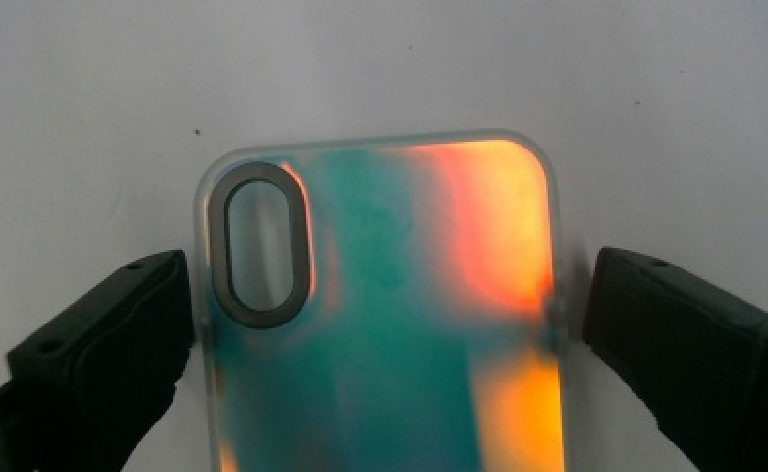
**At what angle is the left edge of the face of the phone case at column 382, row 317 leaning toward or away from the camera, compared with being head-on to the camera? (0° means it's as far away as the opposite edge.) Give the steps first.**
Normal (right, down, forward): (0.09, 0.01, -1.00)
Result: toward by 5 degrees

